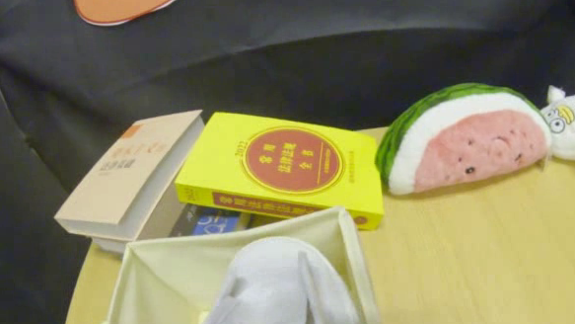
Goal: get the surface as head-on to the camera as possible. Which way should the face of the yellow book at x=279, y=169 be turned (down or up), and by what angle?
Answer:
Turn it 44° down.
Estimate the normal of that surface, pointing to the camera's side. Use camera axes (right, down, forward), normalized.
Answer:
x=0.08, y=-0.71, z=-0.70
